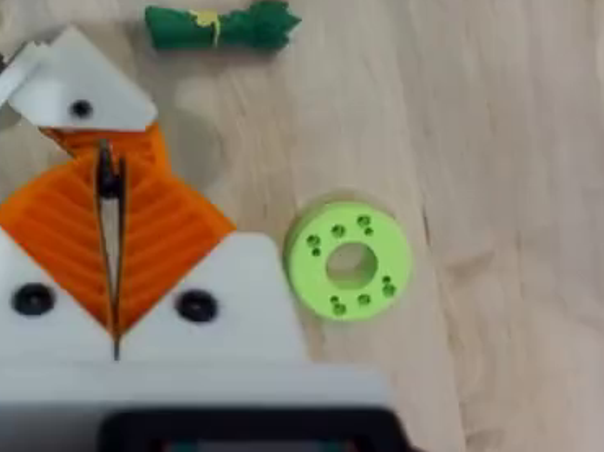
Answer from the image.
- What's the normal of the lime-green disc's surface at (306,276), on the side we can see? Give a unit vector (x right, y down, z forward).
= x=0.31, y=0.28, z=-0.91
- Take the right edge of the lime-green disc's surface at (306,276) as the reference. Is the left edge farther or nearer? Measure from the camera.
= nearer
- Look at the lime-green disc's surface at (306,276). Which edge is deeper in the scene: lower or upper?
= lower
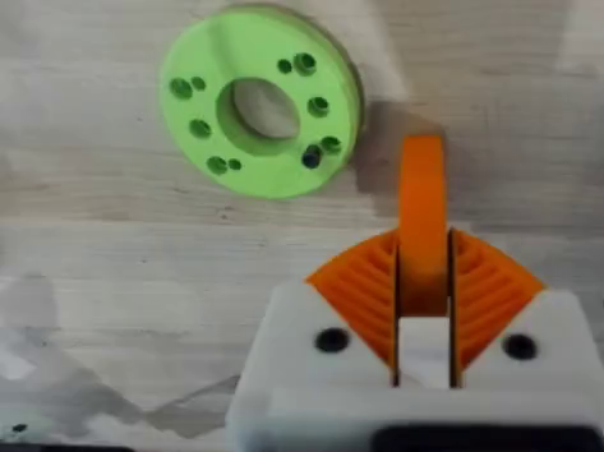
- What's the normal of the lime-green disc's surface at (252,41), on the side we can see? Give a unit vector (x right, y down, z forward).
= x=-0.21, y=0.56, z=-0.80
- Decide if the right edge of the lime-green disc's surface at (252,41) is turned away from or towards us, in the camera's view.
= towards
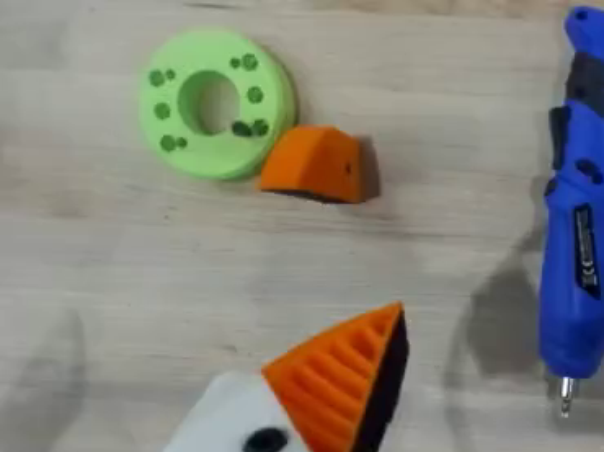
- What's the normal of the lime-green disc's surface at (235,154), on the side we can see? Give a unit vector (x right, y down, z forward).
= x=-0.42, y=-0.04, z=-0.91
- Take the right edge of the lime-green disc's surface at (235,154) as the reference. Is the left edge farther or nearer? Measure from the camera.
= farther
